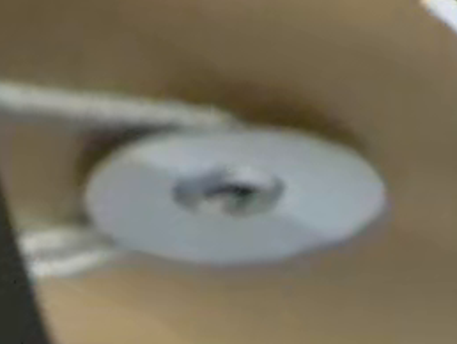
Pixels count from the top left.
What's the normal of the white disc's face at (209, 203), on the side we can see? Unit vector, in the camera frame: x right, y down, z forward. [0.12, 0.93, -0.36]
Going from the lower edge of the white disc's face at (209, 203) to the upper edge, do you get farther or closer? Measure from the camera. closer
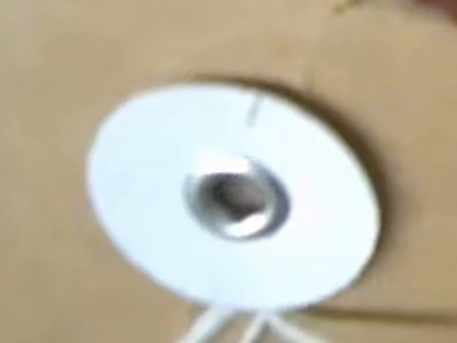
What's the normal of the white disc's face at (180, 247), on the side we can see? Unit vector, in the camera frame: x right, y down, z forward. [-0.33, 0.66, -0.68]
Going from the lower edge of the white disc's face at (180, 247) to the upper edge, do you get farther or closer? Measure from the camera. closer
